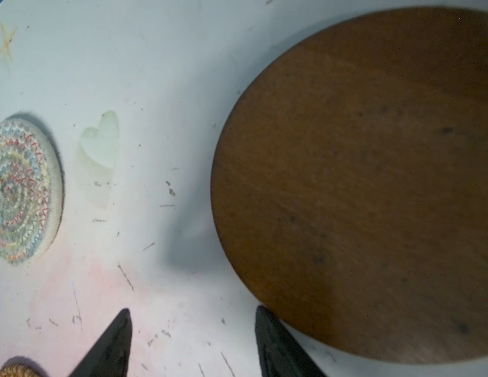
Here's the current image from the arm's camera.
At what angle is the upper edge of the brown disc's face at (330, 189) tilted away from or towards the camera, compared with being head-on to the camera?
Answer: towards the camera by 1 degree
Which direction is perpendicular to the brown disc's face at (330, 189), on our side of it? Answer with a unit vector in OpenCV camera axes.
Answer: x=-0.13, y=0.01, z=-0.99
